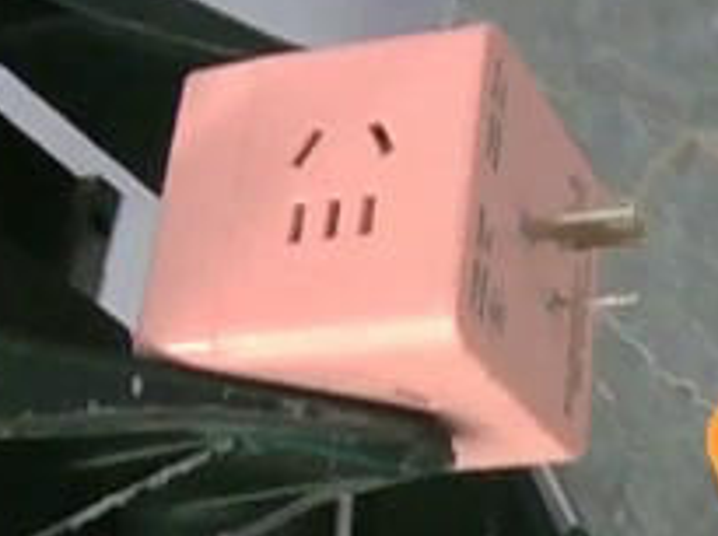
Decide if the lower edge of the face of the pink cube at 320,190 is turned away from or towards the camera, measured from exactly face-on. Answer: Towards
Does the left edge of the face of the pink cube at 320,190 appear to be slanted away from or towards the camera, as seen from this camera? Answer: Away
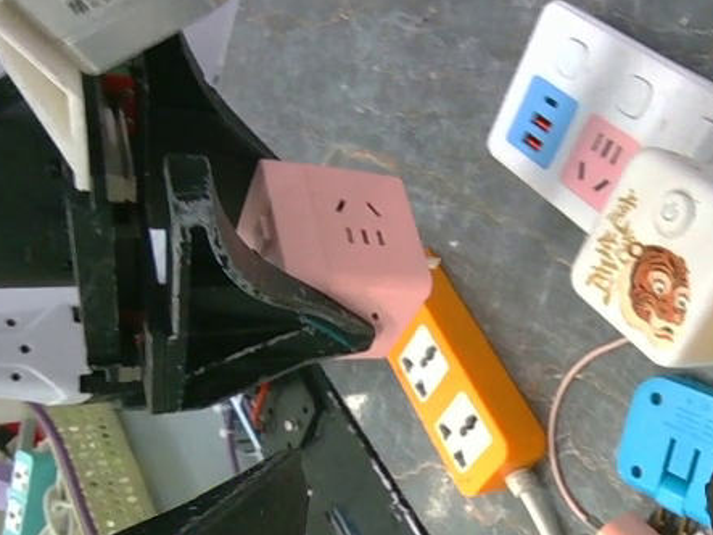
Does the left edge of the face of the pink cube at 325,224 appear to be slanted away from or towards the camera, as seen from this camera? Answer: Towards
